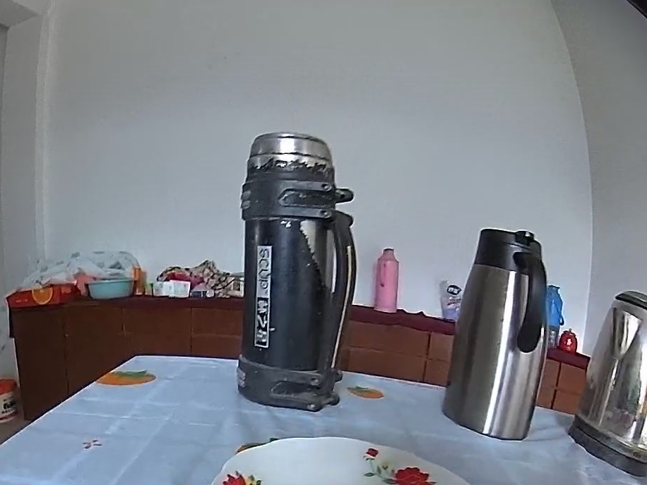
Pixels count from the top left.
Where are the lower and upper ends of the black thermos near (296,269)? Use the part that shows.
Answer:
(288,409) and (296,132)
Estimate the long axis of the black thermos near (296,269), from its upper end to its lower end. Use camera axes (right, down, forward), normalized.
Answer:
(-0.06, 1.00, -0.08)
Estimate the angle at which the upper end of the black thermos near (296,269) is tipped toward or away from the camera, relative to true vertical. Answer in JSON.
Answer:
{"direction": "away", "degrees": 1}
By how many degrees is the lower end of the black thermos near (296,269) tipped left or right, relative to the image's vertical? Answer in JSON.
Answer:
{"direction": "left", "degrees": 2}
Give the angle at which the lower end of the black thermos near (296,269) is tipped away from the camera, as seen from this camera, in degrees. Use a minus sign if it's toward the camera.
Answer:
-1
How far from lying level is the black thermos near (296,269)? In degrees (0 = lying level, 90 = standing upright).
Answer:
89°
